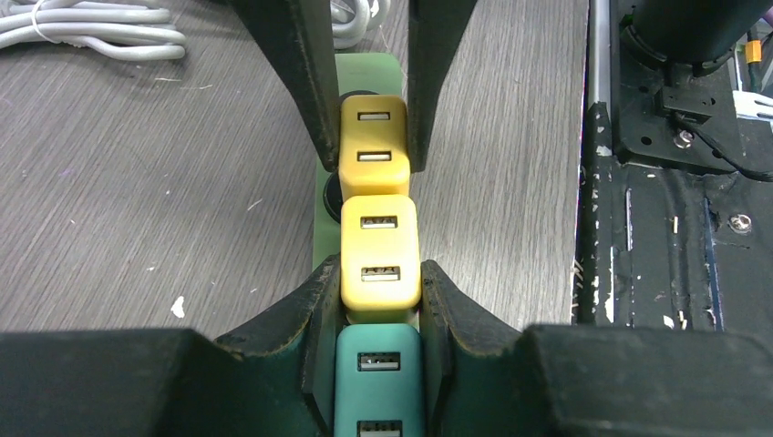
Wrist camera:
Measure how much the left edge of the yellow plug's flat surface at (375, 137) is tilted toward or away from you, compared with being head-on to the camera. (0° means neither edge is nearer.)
0°

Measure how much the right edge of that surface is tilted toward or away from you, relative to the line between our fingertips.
2° away

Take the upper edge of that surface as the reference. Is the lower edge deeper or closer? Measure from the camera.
Closer

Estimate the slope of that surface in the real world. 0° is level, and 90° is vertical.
3°

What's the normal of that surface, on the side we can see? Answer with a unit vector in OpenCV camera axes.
[0.03, -0.38, -0.93]

